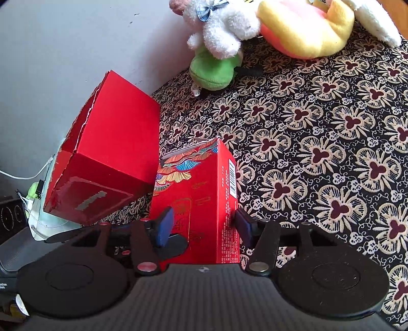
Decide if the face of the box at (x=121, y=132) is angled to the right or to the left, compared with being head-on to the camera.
to the right
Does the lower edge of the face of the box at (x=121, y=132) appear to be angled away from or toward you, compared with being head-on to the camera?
toward me
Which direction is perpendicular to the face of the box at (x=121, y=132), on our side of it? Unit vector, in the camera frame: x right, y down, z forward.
x=0.79, y=-0.40, z=-0.46
